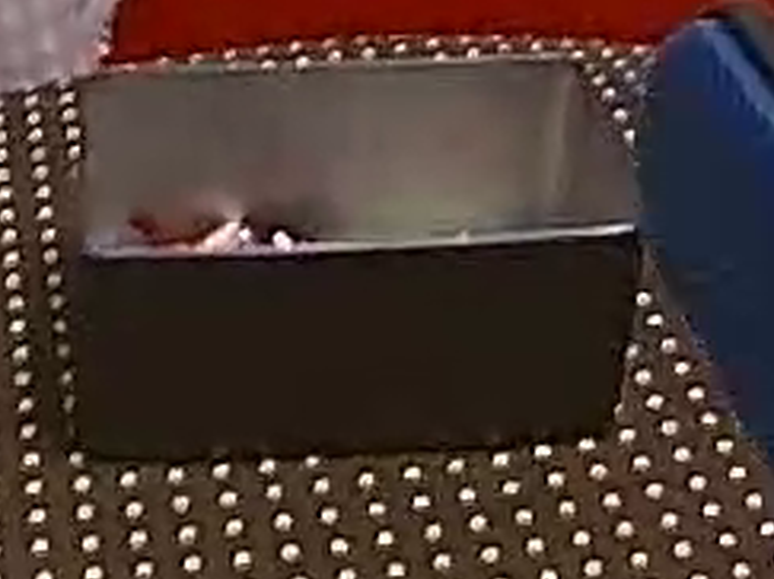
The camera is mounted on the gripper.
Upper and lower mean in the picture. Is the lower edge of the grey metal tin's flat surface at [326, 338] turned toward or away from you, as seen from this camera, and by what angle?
Away by 36 degrees.
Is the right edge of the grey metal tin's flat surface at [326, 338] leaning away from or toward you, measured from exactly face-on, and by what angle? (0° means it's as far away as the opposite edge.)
Away by 3 degrees.
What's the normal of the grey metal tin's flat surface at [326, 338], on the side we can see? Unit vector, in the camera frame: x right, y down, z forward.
[0.08, 0.57, -0.82]
